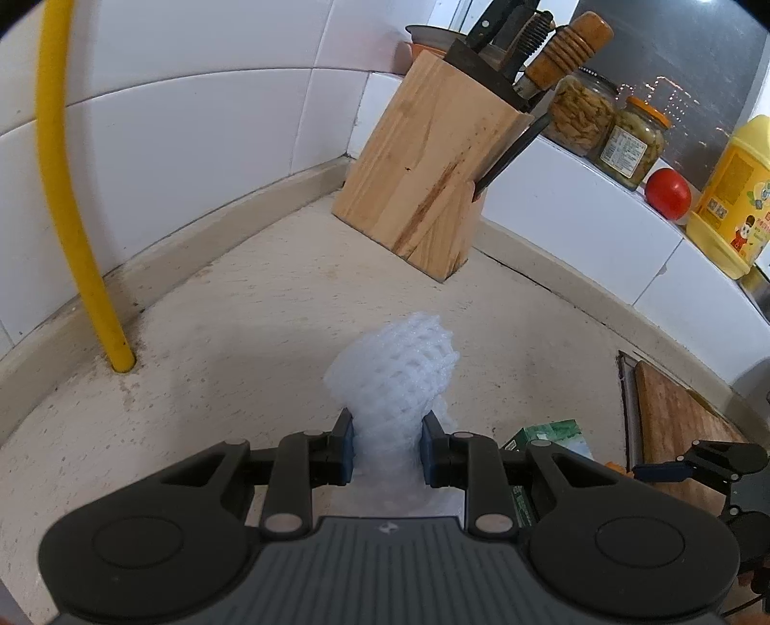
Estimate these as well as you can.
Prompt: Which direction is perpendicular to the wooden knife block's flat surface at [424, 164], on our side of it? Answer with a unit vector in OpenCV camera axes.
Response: (-0.54, 0.45, -0.71)

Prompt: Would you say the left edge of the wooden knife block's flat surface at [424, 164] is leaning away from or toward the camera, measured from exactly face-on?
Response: Away from the camera.

